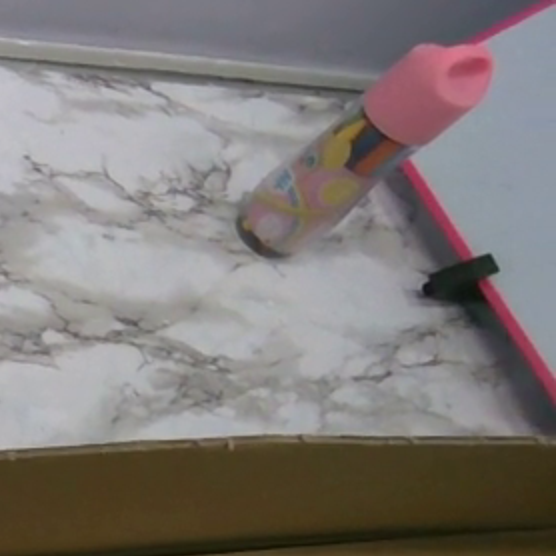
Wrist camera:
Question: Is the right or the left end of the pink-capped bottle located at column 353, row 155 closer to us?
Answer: right

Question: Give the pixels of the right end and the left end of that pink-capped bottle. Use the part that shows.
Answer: column 479, row 44 and column 250, row 248

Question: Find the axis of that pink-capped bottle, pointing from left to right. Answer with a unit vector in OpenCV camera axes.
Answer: x=0.61, y=-0.57, z=-0.55

